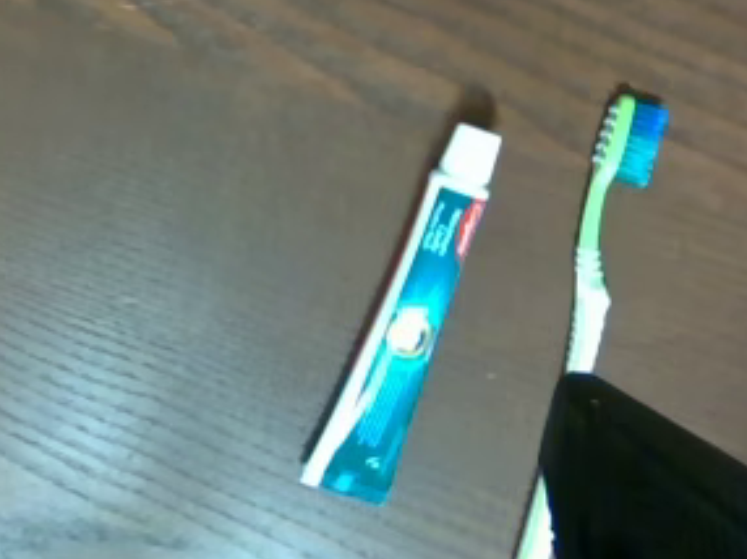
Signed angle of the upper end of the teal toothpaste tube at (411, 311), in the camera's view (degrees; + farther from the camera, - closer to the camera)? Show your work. Ends: upper (477, 128); lower (342, 501)
Axis, lower to upper (right, down, forward): (0.33, -0.91, -0.24)
Result: -15
